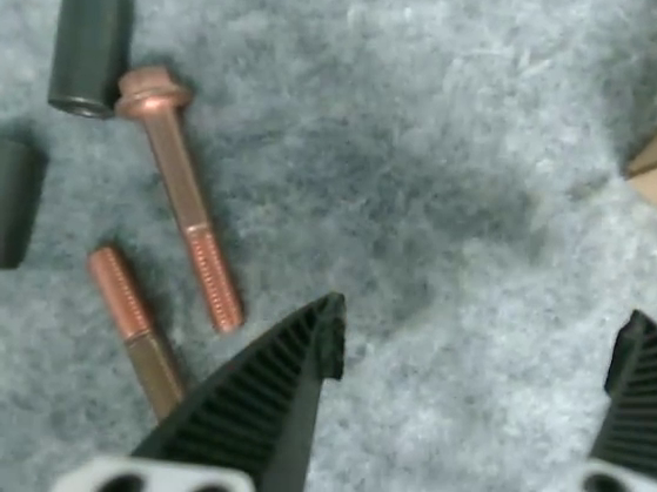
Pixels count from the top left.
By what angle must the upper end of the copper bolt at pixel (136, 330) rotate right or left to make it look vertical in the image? Turn it right by 24°.
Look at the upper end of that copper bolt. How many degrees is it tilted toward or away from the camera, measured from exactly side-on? Away from the camera by 5°.
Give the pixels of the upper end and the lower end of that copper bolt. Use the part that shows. (100, 248) and (173, 412)
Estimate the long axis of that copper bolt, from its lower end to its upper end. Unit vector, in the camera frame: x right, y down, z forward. (-0.43, -0.90, 0.07)
